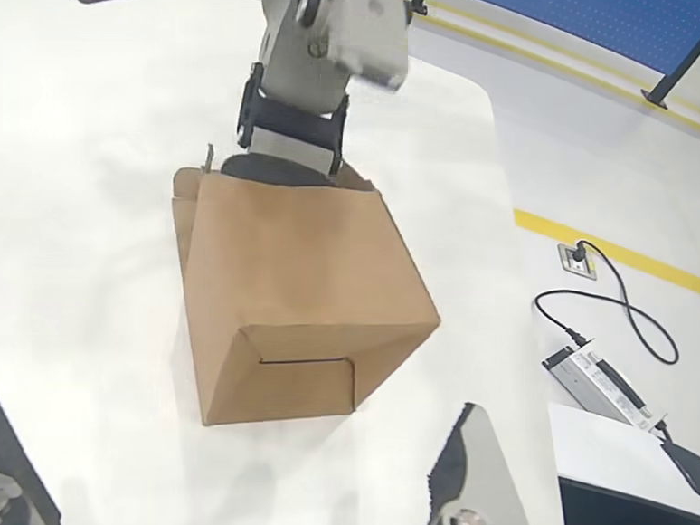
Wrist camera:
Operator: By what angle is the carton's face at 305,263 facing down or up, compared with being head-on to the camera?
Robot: up by 48 deg
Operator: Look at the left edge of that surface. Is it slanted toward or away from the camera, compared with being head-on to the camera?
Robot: toward
